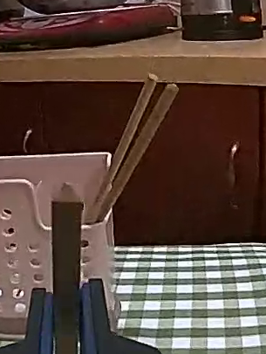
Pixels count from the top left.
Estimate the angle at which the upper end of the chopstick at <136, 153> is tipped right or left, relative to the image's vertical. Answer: right by 29 degrees
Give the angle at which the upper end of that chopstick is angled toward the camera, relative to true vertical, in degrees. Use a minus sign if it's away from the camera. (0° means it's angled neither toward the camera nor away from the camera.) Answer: 27
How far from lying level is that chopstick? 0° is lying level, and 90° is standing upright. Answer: 54 degrees
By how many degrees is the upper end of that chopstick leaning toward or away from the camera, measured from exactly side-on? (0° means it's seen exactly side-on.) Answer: toward by 39 degrees
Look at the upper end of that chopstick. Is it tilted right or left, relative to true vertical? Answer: right
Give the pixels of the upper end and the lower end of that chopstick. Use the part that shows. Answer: <175, 83> and <96, 224>
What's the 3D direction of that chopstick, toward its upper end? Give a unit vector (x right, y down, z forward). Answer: [0.38, -0.66, -0.64]
